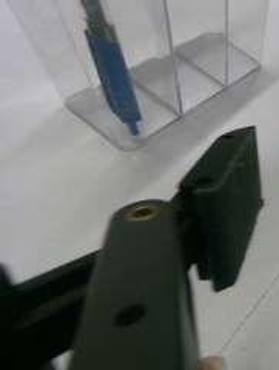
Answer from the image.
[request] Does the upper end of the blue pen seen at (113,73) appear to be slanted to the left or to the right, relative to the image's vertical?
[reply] To the left
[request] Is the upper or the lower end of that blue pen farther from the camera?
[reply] The lower end
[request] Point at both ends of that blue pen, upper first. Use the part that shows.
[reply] (88,0) and (134,135)
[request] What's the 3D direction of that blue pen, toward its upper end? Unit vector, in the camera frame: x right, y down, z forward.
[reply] [-0.17, -0.46, -0.87]
